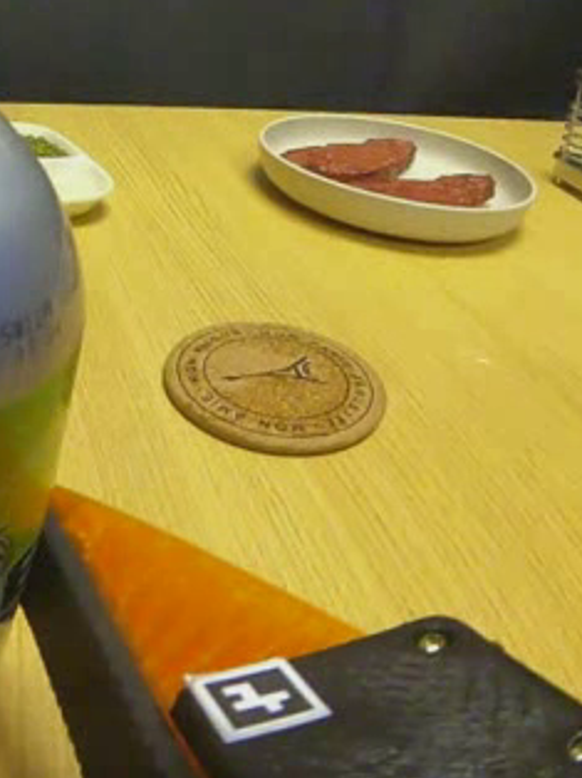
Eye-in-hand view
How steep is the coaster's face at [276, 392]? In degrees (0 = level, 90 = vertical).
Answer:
2 deg.
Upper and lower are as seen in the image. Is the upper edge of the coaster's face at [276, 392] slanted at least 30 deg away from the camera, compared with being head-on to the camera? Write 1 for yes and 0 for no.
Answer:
1
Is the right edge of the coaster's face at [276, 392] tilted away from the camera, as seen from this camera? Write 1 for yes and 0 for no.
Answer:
1
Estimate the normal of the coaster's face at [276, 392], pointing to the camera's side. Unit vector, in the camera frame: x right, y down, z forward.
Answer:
[0.26, -0.74, -0.62]
